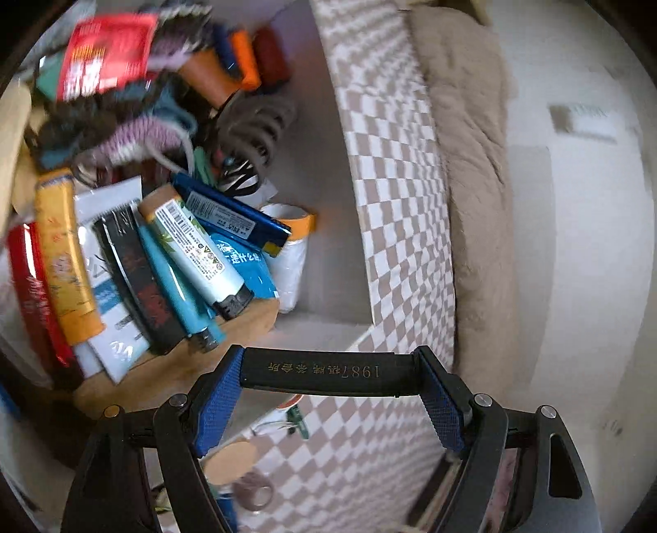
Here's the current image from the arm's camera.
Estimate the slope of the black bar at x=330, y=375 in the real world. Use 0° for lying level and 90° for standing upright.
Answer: 50°
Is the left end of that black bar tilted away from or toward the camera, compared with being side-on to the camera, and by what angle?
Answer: 1° away from the camera
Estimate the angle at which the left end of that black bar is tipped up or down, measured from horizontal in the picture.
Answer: 3° up
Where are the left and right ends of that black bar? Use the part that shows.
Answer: x=241, y=366 and x=419, y=376
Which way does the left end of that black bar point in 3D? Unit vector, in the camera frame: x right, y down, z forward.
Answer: [-1.00, -0.05, 0.04]
